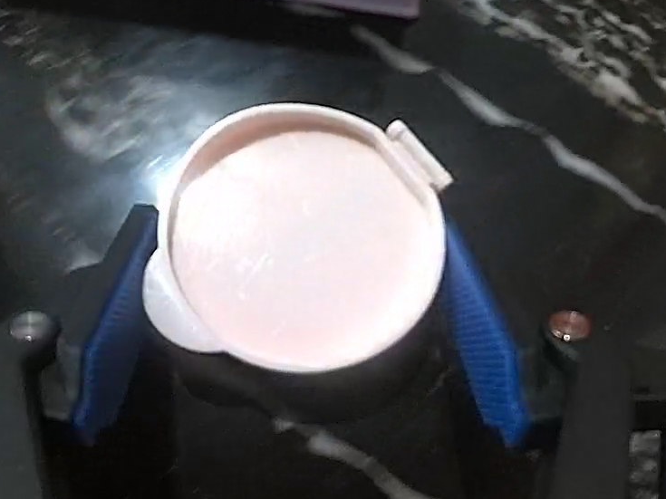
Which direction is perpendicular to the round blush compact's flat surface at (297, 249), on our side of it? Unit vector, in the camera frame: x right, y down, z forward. (0.10, -0.30, -0.95)
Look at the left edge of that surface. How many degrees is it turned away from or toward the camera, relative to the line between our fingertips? toward the camera by 2°
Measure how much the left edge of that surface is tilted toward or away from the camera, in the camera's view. toward the camera by 2°
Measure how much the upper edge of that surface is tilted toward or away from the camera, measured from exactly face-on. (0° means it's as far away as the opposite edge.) away from the camera by 17°
